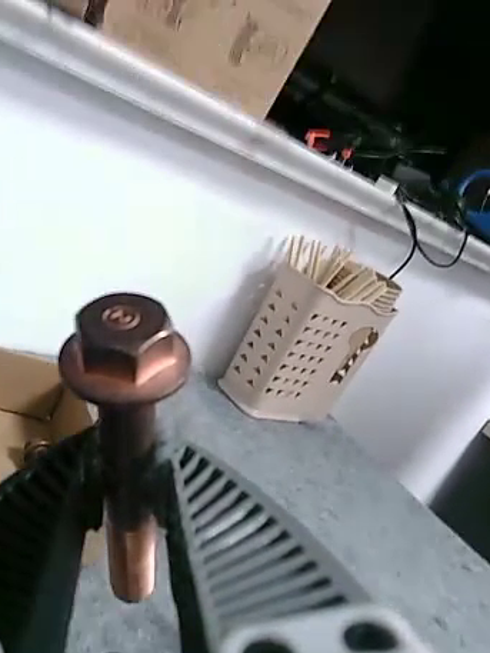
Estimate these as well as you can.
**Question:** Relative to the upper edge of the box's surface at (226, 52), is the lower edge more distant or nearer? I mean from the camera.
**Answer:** More distant.

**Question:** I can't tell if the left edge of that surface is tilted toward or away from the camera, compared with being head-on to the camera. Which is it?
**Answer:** Toward.

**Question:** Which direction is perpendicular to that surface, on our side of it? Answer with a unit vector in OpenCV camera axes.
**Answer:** [0.42, 0.54, -0.73]

